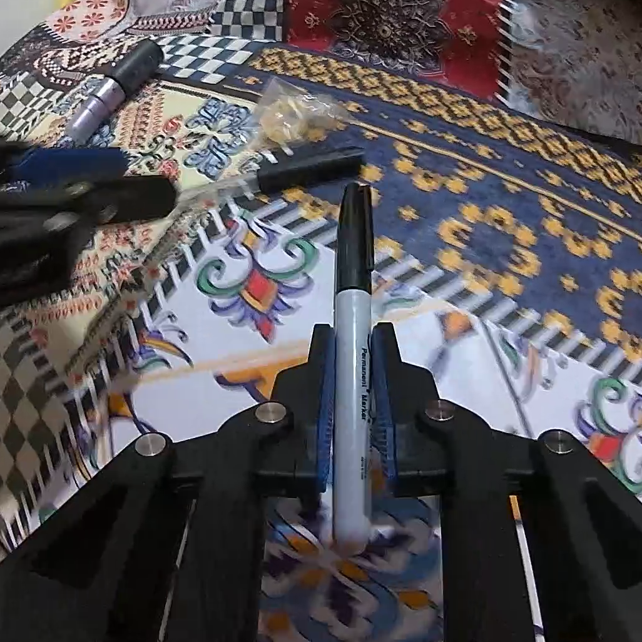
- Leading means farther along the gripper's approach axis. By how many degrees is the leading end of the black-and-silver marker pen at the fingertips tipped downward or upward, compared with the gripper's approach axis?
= 36 deg upward.
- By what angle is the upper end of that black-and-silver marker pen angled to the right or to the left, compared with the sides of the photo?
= 1 deg to the right.
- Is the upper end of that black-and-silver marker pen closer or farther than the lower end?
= Farther.
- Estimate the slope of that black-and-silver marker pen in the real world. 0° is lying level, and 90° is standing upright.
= 6 deg.
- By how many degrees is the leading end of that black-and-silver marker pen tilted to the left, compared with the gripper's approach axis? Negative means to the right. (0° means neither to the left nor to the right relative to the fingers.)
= -1
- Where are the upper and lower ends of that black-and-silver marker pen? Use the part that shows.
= (354, 183) and (349, 554)
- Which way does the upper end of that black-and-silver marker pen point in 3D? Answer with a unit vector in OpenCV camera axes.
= (0.05, -0.89, 0.45)
